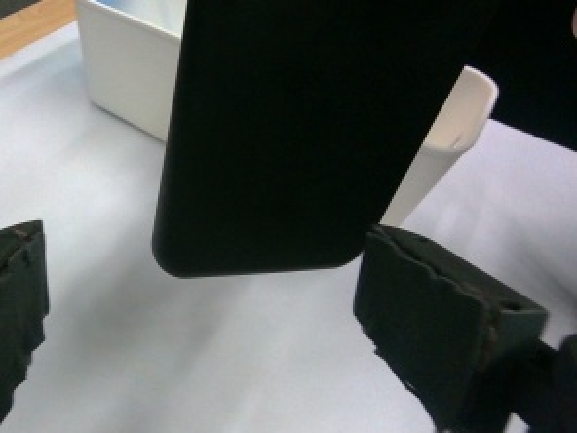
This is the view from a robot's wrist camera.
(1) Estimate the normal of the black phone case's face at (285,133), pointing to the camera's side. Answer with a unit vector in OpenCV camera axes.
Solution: [0.41, 0.57, -0.71]
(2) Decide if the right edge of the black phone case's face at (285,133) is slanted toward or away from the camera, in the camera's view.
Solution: away
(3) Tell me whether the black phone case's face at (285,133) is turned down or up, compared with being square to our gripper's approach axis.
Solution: down
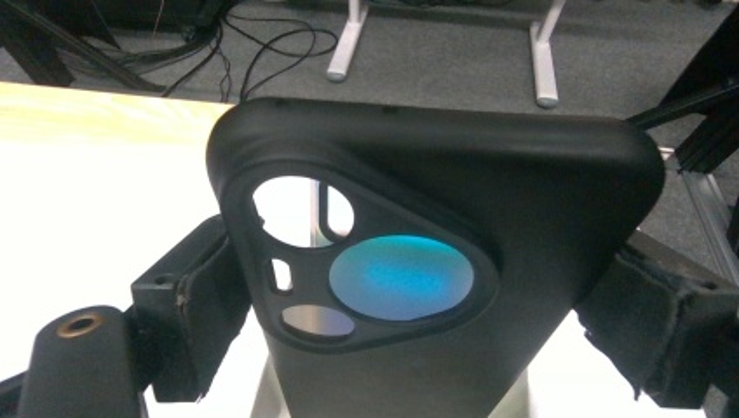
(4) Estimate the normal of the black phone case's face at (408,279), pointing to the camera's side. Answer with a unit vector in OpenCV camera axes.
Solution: [-0.04, 0.59, -0.81]
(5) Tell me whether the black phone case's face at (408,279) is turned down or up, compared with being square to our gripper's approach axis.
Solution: down
